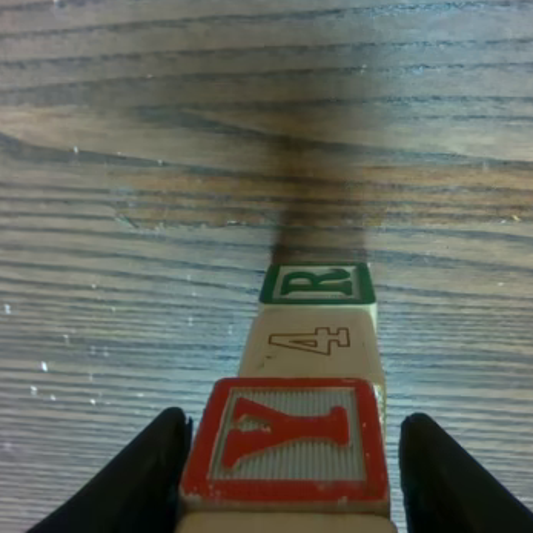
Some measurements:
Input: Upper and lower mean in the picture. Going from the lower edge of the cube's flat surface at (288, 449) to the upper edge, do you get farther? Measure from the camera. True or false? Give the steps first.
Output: Normal (right, down, forward): [-0.04, -0.92, -0.39]
Result: true
